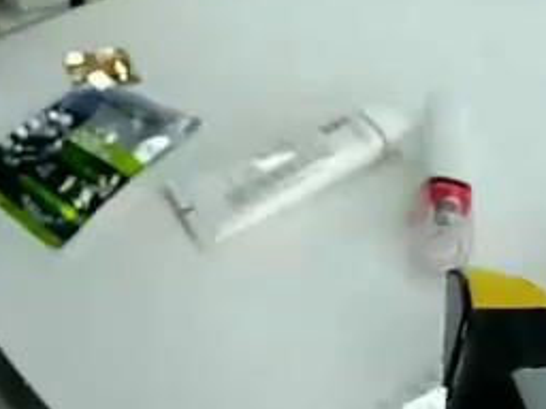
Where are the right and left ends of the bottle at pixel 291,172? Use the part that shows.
401,115 and 177,223
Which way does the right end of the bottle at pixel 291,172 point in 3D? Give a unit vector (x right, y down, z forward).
x=0.85, y=-0.41, z=0.33
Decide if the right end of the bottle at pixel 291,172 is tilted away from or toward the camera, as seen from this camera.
away
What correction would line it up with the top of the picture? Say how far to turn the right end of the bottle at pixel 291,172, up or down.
turn it down by 26°
